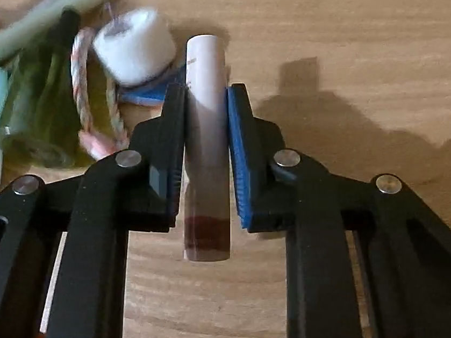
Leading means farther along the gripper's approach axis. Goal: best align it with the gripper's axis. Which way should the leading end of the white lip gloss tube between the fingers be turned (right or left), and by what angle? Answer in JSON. {"turn": "left", "degrees": 1}
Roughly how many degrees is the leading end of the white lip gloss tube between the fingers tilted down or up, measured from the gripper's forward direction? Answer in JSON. {"direction": "up", "degrees": 37}
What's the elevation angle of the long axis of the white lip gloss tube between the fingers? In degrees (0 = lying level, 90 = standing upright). 6°
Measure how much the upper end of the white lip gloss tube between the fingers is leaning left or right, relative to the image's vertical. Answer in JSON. {"direction": "none", "degrees": 0}
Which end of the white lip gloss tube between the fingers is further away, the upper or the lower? Upper
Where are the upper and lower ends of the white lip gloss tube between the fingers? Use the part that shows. (207, 34) and (206, 262)
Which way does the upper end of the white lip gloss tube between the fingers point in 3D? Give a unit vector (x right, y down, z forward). x=-0.02, y=-0.98, z=0.20
